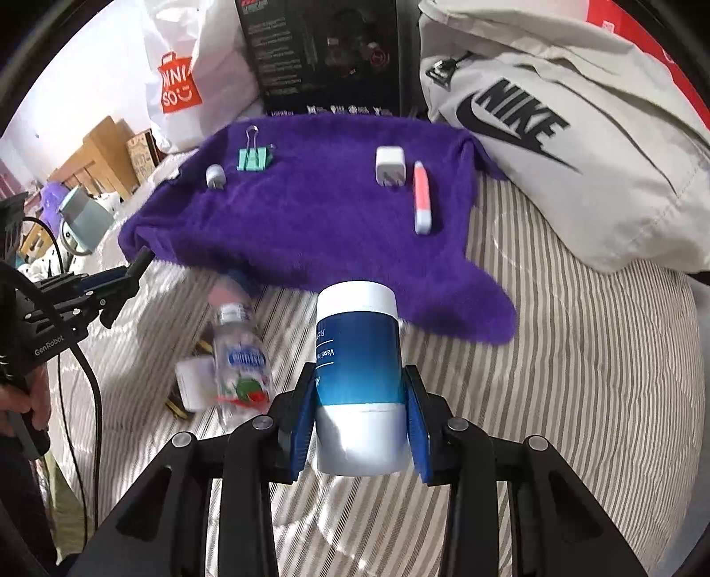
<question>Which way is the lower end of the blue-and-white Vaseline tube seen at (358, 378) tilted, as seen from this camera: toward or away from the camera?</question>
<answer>Toward the camera.</answer>
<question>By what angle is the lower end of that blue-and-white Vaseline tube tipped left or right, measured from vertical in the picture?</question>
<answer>Right by 1 degree.</answer>
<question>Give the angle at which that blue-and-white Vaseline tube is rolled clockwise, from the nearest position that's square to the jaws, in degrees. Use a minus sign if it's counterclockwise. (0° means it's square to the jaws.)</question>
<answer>-2</answer>
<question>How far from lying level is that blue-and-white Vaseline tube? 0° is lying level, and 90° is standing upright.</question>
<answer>3 degrees.</answer>
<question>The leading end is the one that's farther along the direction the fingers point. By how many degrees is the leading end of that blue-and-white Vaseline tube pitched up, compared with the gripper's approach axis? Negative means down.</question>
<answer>51</answer>
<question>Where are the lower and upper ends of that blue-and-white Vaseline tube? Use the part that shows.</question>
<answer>(360, 475) and (356, 281)</answer>
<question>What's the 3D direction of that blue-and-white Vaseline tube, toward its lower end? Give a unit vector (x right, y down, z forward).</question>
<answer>(0.01, 0.89, -0.46)</answer>
